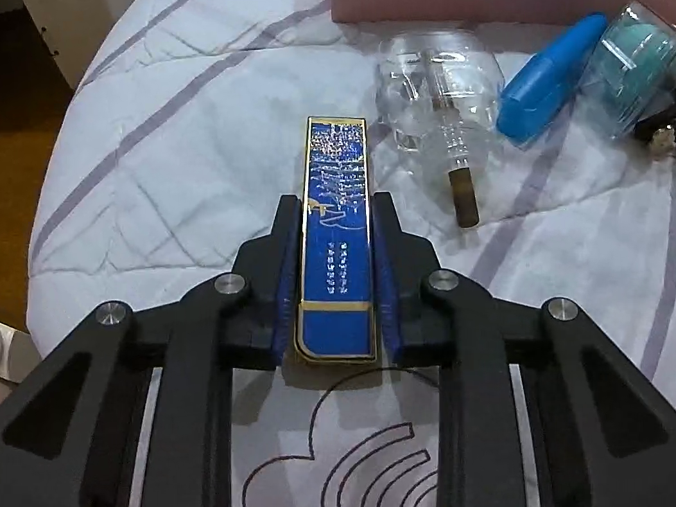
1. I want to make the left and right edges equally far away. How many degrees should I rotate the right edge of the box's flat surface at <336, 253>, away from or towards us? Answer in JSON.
{"turn": "none", "degrees": 0}
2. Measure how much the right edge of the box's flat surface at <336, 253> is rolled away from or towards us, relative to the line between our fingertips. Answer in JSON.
{"direction": "towards", "degrees": 1}
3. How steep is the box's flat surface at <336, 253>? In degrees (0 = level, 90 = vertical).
2 degrees
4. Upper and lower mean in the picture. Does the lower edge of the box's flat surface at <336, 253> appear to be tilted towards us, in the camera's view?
Yep
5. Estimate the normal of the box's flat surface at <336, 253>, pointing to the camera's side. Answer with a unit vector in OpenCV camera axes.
x=0.01, y=-0.38, z=-0.92
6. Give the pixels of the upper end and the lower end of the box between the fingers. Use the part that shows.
<333, 117> and <338, 362>
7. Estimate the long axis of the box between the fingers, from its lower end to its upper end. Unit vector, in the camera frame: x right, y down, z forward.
x=-0.02, y=-0.93, z=0.38
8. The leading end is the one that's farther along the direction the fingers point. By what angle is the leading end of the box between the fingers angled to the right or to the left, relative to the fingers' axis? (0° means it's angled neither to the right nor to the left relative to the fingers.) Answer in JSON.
{"direction": "none", "degrees": 0}
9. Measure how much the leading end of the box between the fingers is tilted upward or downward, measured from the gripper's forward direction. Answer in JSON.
{"direction": "up", "degrees": 31}
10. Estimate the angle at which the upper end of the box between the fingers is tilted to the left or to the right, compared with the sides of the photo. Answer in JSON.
{"direction": "left", "degrees": 1}
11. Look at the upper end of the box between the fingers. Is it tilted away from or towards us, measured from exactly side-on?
Away
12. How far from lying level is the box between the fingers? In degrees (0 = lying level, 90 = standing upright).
1 degree
